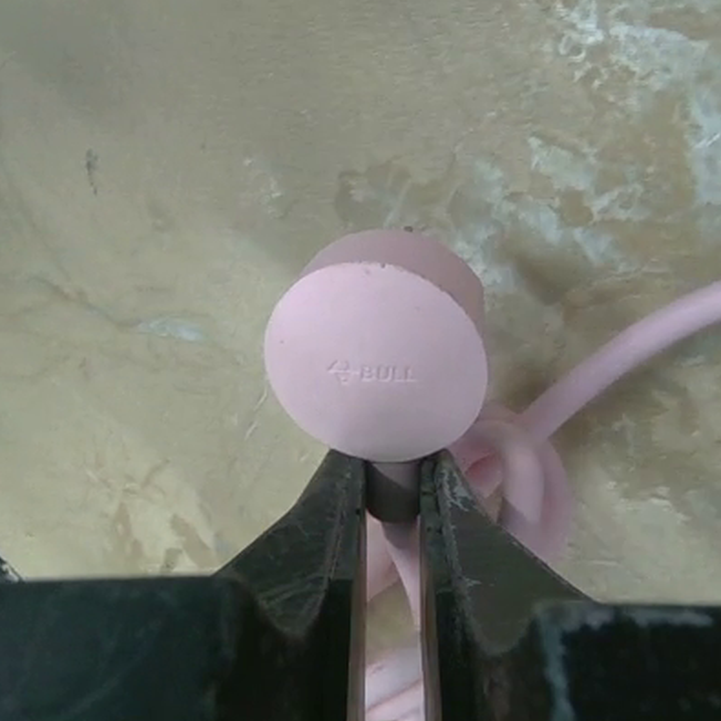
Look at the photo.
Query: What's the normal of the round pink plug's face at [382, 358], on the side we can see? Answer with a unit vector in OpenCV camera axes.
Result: [-0.32, 0.26, -0.91]
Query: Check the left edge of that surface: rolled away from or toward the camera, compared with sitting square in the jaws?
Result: Away
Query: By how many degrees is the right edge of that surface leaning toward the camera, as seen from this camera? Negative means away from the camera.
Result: 18
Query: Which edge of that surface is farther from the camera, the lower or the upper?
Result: Lower
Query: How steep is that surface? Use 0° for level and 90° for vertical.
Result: 7 degrees
